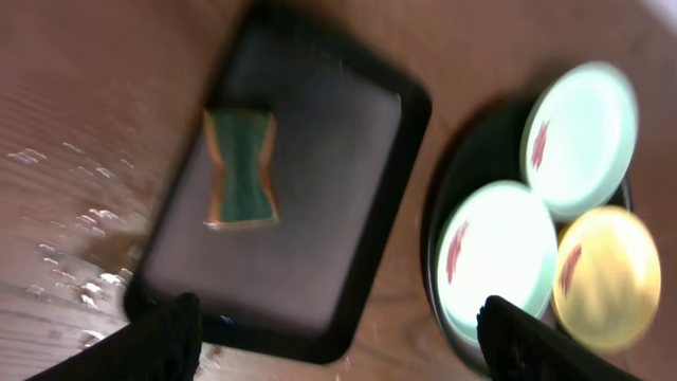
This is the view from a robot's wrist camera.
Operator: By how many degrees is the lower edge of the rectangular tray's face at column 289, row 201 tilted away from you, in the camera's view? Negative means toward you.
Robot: 3
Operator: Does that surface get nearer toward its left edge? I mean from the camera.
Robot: Yes
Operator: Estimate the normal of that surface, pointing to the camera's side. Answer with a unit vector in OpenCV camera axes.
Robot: x=0.38, y=0.02, z=-0.93
